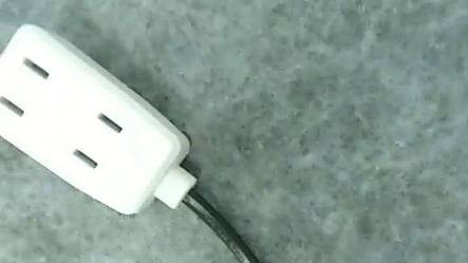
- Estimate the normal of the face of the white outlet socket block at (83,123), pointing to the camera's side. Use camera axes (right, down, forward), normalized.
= x=-0.17, y=-0.03, z=-0.98
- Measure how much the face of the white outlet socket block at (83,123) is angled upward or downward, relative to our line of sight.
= 1° up.
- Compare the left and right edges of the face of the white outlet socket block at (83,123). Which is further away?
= Left.
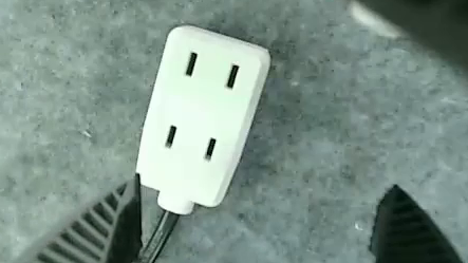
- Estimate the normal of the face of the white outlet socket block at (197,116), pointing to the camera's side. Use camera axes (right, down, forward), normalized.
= x=-0.04, y=0.16, z=-0.99
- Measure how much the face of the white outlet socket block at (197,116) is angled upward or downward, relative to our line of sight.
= 7° down.
